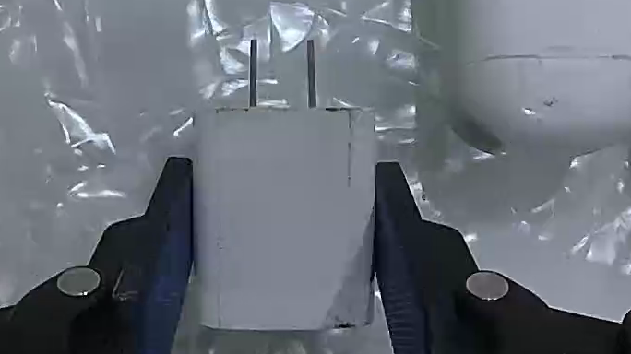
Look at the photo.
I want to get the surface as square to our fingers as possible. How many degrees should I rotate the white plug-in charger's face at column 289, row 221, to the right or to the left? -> turn it 2° to the right
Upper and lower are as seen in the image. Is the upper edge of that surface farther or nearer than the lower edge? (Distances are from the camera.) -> nearer
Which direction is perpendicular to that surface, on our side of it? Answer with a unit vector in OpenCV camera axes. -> x=0.03, y=0.08, z=-1.00
